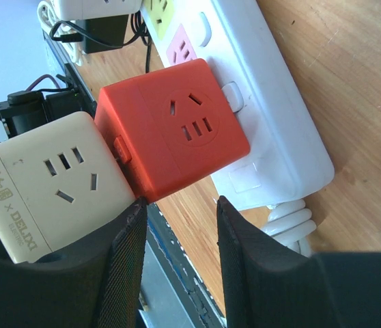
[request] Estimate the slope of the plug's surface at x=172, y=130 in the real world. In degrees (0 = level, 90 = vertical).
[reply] 85 degrees
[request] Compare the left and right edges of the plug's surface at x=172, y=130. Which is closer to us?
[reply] Left
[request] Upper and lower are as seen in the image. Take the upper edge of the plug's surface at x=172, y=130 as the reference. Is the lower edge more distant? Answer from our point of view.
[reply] No
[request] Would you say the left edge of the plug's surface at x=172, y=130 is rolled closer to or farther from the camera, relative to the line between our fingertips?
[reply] Closer
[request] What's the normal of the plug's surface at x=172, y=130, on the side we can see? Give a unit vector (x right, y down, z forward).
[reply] [0.30, -0.25, -0.92]
